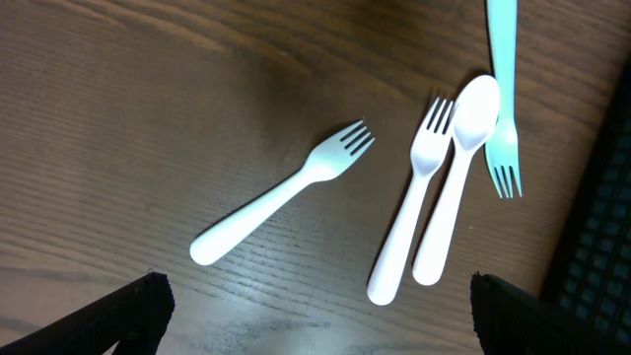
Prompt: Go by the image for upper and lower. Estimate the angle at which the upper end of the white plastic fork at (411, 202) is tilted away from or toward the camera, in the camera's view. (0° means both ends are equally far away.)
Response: toward the camera by 4 degrees

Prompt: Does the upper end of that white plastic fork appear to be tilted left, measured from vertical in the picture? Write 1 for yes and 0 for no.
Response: 0

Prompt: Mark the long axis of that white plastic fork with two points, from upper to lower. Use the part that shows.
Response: (444, 99) and (378, 305)

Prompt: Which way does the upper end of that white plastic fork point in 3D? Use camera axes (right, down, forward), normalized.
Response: [0.28, -0.96, -0.08]

